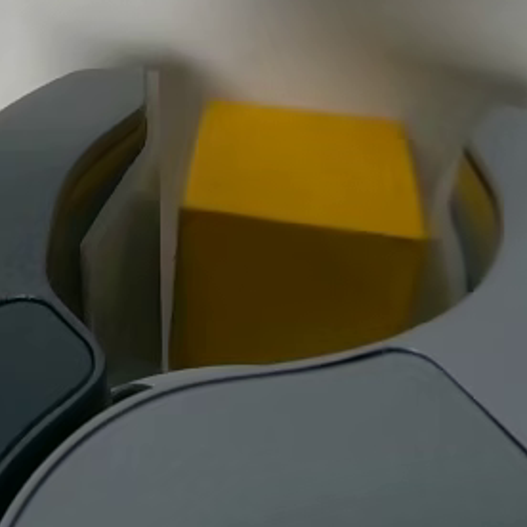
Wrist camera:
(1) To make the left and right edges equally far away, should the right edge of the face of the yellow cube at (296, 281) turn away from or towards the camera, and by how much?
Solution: turn it 2 degrees away from the camera
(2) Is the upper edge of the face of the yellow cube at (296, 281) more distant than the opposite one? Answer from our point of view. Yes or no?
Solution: no
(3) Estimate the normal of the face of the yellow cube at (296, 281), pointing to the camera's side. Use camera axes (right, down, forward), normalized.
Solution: [-0.07, 0.43, -0.90]
